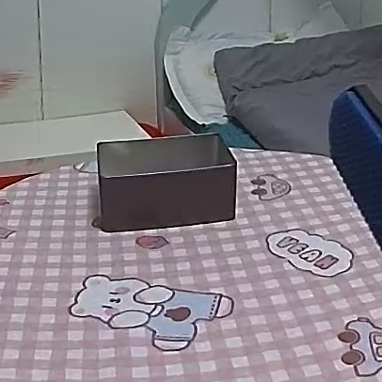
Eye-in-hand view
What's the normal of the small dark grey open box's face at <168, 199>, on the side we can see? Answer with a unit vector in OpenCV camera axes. [0.18, 0.47, -0.87]
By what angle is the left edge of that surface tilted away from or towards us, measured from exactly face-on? 10° towards us
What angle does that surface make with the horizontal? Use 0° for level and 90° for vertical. 89°
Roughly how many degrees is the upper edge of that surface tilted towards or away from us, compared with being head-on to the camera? 29° towards us
